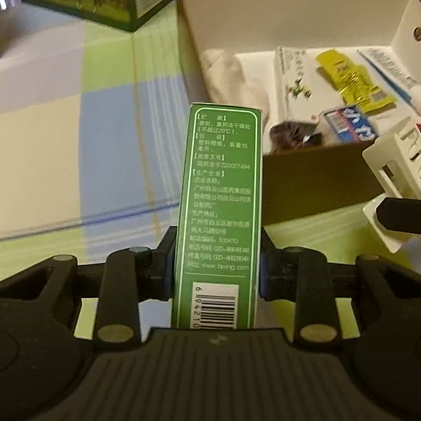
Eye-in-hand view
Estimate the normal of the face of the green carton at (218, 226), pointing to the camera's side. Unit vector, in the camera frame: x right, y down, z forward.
x=0.04, y=-0.19, z=-0.98
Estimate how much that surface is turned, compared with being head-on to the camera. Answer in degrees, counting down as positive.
-8
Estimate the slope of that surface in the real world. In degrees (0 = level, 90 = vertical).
14°
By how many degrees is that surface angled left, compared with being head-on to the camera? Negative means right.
-4
